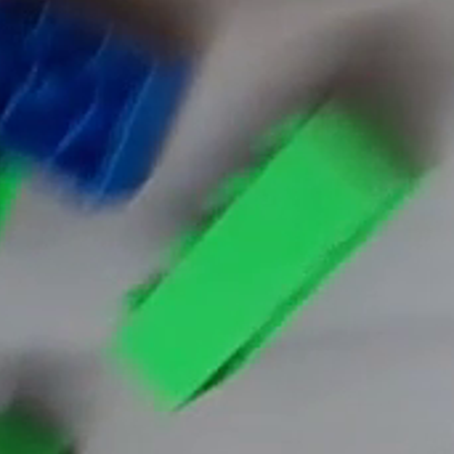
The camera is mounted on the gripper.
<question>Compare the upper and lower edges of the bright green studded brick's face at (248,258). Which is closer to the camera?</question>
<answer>the upper edge</answer>
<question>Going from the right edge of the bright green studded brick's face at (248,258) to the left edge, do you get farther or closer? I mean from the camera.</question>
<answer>farther</answer>
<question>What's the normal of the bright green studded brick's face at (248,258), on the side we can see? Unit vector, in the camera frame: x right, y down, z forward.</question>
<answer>(-0.41, 0.14, -0.90)</answer>
